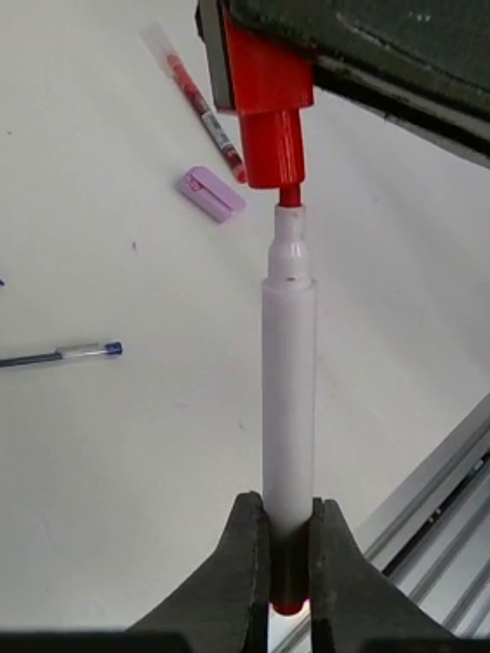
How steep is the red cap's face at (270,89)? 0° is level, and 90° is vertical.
53 deg
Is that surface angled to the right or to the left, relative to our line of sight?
right
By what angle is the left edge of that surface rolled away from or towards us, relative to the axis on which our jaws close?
towards by 19 deg
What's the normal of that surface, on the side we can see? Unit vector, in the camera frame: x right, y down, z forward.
[0.24, 0.38, -0.89]
